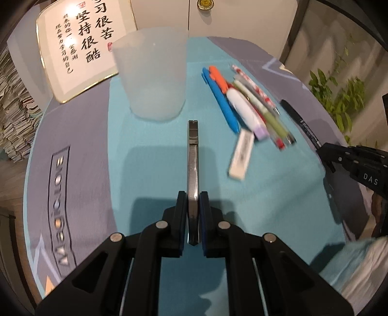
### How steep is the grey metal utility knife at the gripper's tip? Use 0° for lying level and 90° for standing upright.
8 degrees

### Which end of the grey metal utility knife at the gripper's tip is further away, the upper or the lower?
upper

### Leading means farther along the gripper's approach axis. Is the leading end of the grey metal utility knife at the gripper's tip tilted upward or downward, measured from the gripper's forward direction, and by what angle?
55 degrees up

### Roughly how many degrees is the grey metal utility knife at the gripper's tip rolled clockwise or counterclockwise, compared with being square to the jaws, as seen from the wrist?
0 degrees

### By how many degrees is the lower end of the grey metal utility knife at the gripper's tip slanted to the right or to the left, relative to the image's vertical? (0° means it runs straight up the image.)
0 degrees

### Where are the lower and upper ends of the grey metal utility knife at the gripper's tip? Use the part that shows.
[192, 245] and [193, 120]

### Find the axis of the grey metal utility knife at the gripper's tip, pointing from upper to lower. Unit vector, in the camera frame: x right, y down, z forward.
[0.00, 0.94, -0.34]

